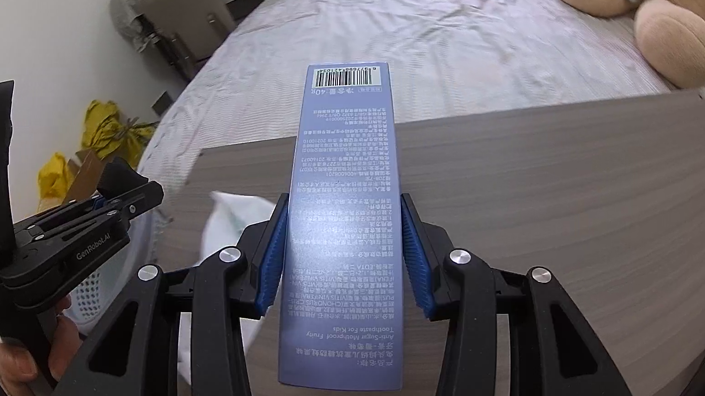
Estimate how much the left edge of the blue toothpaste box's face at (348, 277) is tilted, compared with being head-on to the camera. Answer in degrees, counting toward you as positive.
-7
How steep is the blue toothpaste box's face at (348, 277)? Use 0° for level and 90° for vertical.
12°.
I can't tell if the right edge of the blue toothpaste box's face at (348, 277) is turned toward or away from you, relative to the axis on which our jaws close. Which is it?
Toward me.
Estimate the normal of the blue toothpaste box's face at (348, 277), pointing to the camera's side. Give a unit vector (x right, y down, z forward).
(-0.11, -0.38, -0.92)
